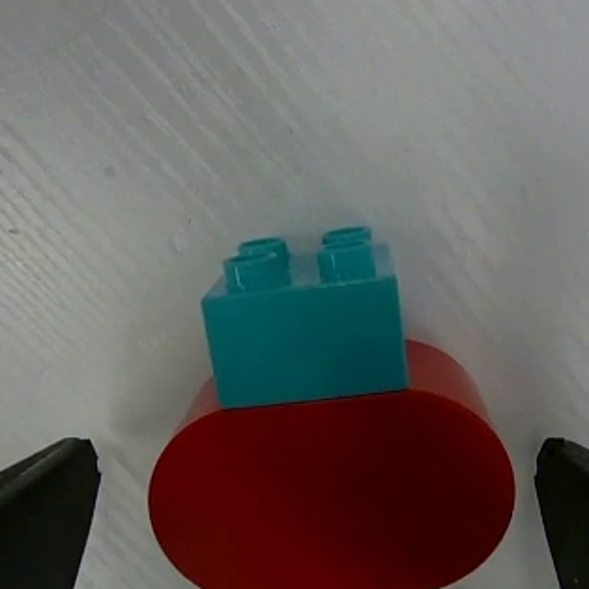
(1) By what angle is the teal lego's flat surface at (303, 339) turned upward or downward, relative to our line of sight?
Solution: 14 degrees down
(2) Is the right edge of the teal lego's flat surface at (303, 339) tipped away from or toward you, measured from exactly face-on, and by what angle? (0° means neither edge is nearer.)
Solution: 4 degrees toward
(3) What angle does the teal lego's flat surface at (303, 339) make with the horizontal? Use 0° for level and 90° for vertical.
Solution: 1 degree
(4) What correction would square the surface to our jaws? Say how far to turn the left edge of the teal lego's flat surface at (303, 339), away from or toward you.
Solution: Turn it 3 degrees toward me
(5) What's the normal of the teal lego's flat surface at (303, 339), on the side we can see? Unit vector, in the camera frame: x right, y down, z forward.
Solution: x=-0.09, y=0.19, z=-0.98
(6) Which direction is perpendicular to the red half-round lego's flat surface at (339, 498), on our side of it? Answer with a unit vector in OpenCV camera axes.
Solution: x=-0.08, y=0.22, z=-0.97
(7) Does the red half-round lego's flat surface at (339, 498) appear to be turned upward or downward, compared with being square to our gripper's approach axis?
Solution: Up
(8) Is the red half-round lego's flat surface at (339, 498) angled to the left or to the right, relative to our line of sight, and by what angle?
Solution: 2 degrees left
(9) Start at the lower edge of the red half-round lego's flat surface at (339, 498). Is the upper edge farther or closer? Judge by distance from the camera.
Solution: Closer
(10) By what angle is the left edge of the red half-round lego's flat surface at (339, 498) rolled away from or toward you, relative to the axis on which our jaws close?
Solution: 3 degrees away
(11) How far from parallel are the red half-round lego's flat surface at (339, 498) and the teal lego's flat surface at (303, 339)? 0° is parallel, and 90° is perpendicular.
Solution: 2 degrees
